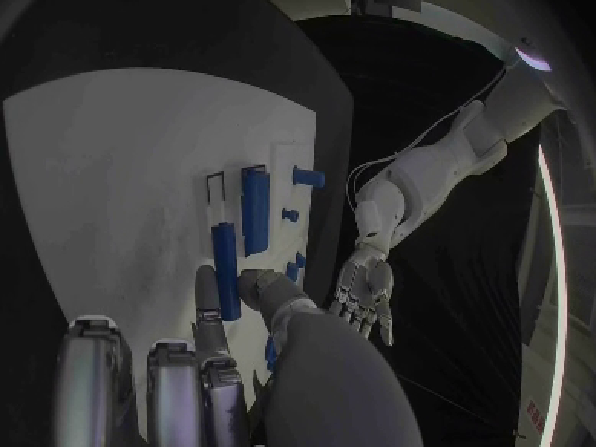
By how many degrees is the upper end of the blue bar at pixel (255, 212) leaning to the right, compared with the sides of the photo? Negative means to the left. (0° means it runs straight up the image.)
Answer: 0
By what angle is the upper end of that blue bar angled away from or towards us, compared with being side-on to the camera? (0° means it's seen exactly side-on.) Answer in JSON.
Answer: {"direction": "towards", "degrees": 14}
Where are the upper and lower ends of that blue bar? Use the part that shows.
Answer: (255, 169) and (255, 254)
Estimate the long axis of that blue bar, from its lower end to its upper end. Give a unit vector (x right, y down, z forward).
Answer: x=0.10, y=-0.96, z=-0.26
